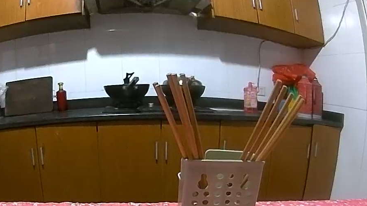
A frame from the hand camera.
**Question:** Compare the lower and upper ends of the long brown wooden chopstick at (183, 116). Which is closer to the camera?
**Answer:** The upper end.

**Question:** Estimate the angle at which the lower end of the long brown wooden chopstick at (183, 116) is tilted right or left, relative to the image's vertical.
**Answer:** Right by 16 deg.

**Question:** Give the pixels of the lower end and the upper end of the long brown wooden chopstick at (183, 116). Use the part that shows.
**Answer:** (195, 159) and (170, 73)

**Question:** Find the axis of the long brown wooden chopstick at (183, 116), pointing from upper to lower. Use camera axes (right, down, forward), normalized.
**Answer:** (0.24, 0.89, 0.39)

